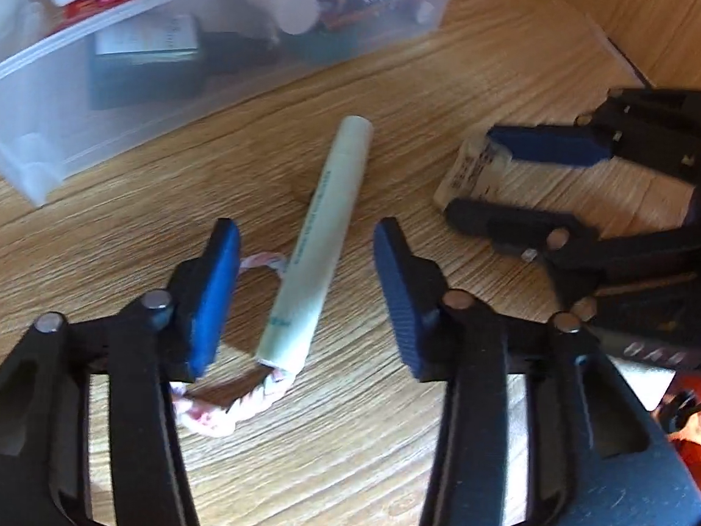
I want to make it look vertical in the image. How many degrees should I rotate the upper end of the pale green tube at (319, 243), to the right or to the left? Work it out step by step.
Ends: upper (358, 116); lower (277, 368)
Result: Turn it 18° left
